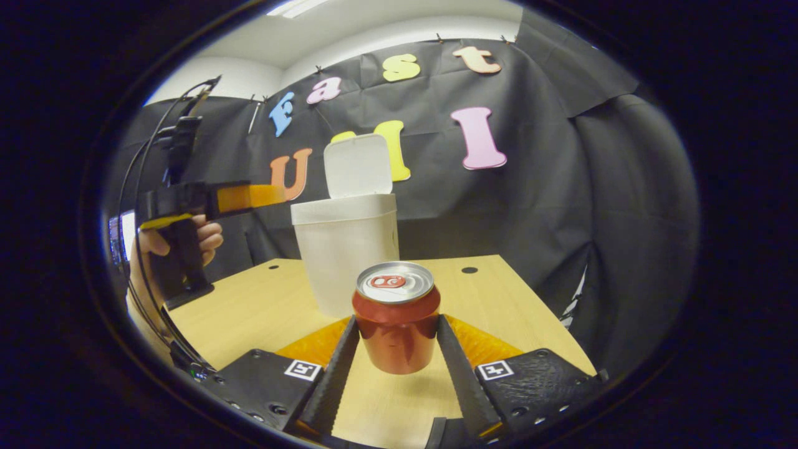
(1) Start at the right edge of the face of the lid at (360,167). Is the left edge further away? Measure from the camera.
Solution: Yes
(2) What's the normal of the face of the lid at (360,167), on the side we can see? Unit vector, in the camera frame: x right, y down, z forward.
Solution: [-0.17, 0.24, -0.96]
